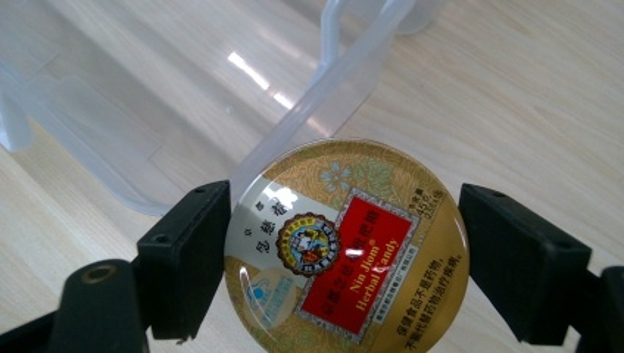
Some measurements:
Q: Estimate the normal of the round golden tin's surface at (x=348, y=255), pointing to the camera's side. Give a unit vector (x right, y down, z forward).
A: [-0.04, -0.02, -1.00]
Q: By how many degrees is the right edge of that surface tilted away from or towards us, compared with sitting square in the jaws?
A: 3° towards.
